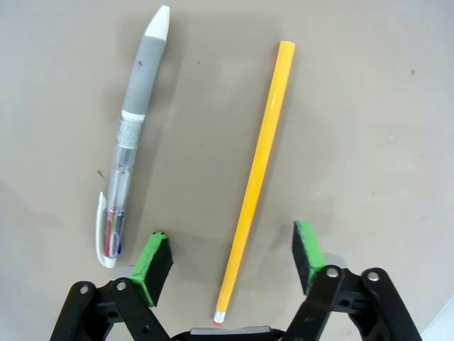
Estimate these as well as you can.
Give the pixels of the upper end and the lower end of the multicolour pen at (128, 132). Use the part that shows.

(169, 1) and (107, 267)

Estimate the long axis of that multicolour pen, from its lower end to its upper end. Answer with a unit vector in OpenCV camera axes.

[0.33, -0.89, -0.31]

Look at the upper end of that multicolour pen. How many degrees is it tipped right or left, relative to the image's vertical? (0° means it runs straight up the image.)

Right by 13°.

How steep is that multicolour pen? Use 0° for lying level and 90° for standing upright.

2°.

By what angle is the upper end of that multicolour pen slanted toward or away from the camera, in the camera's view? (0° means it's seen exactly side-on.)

Toward the camera by 22°.

